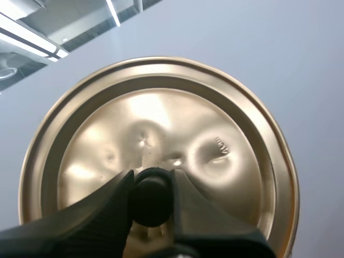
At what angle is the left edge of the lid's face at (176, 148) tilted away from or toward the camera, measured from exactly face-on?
2 degrees away.
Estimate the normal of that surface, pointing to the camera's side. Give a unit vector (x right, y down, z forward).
x=-0.05, y=-0.07, z=-1.00
